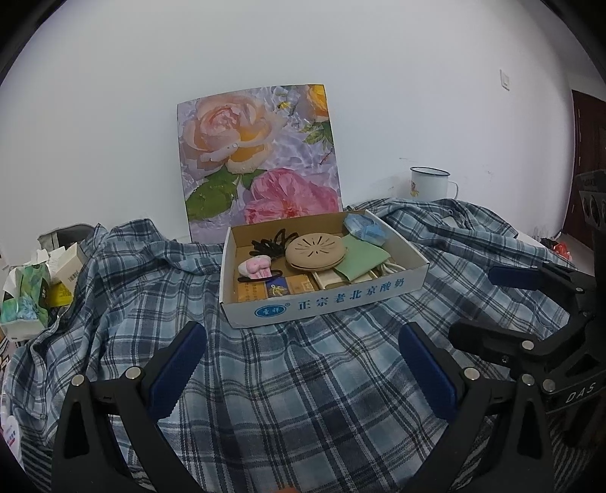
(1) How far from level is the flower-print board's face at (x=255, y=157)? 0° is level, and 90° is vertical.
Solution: 73 degrees
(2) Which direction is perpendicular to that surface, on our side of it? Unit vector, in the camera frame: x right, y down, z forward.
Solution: (0.19, 0.17, -0.97)
